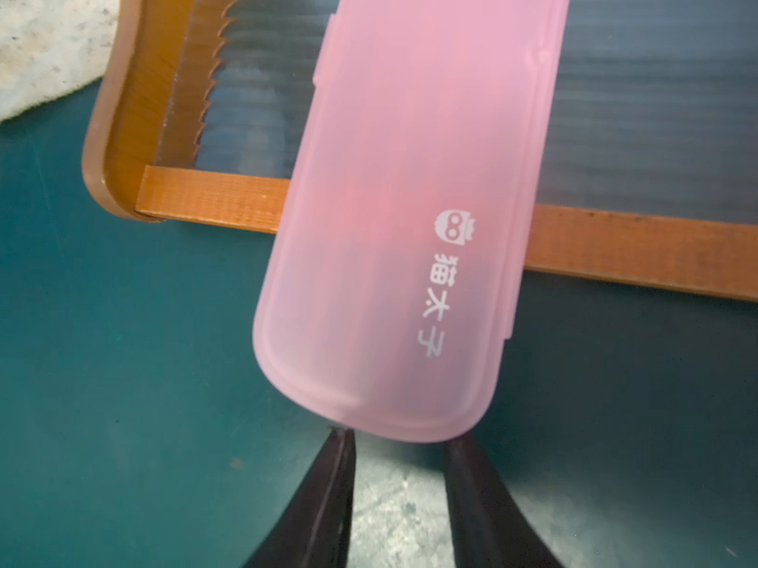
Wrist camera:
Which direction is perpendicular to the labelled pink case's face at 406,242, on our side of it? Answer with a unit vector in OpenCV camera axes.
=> (-0.21, -0.20, -0.96)
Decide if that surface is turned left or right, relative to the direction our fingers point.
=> left
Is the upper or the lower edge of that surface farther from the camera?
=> the upper edge
